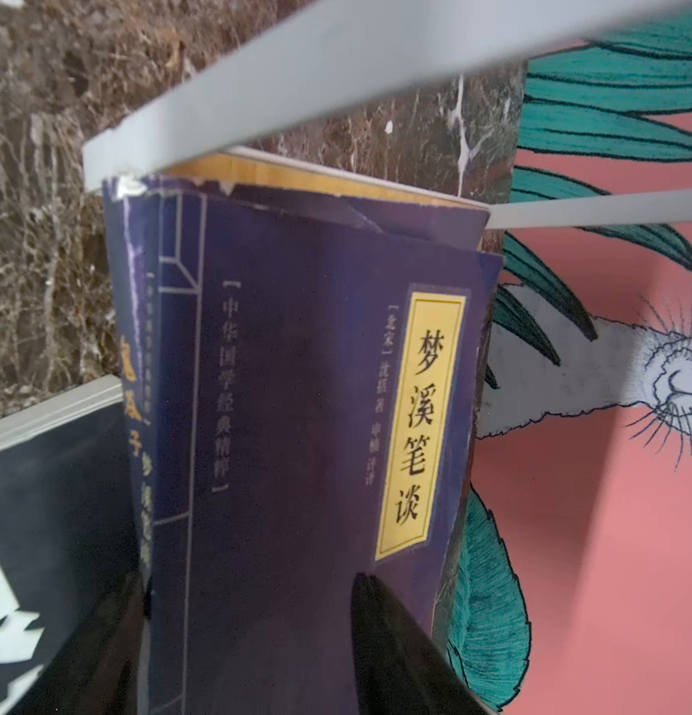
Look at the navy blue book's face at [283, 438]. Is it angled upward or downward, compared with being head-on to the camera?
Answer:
downward
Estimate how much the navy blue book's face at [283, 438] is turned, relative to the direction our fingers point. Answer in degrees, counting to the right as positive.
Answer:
34
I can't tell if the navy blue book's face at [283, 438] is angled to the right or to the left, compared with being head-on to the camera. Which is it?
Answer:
to the right
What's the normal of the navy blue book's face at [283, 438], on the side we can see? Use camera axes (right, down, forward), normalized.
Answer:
(0.73, 0.16, -0.66)
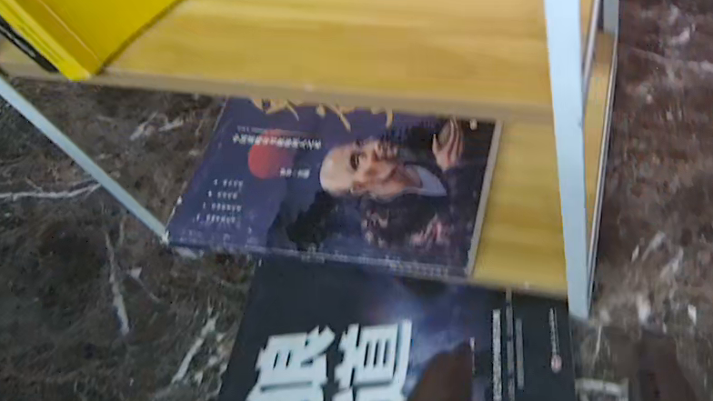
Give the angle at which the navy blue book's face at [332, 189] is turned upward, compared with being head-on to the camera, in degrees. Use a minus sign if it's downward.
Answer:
30
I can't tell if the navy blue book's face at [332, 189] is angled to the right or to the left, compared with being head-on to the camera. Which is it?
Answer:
to the left
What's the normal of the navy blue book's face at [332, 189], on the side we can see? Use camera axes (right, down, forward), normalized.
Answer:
(-0.34, -0.45, -0.83)
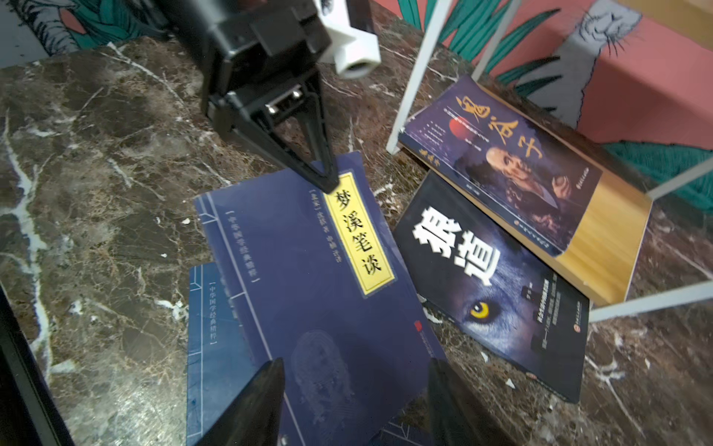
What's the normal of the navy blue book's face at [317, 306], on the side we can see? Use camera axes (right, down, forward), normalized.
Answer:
(0.44, -0.31, -0.84)
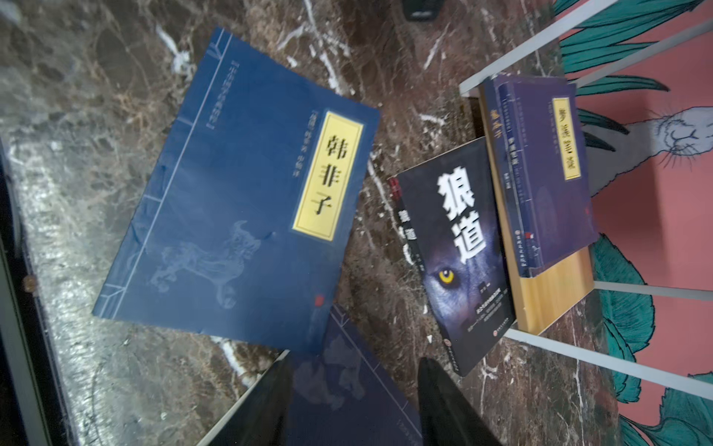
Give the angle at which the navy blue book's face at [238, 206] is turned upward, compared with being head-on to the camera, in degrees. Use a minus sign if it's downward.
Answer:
11
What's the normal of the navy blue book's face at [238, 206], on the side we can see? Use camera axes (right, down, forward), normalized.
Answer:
(0.40, -0.14, -0.91)
